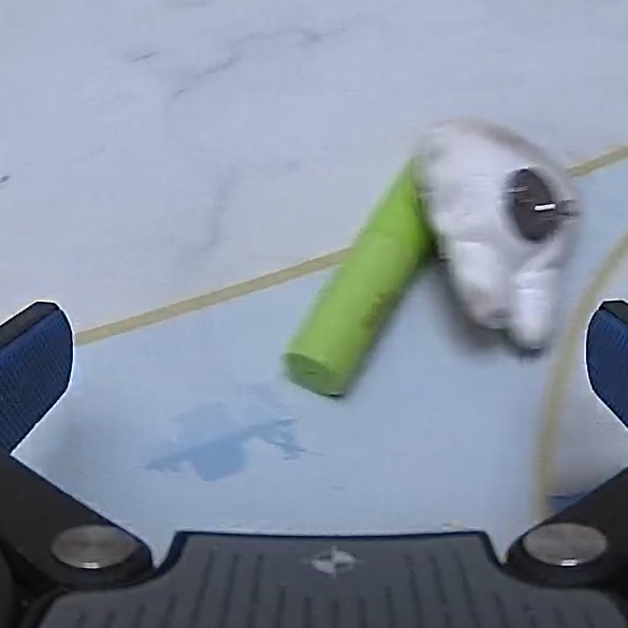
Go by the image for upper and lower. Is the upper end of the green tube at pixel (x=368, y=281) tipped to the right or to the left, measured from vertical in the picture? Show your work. Ends: upper (x=427, y=172); lower (x=307, y=390)
Result: Right.
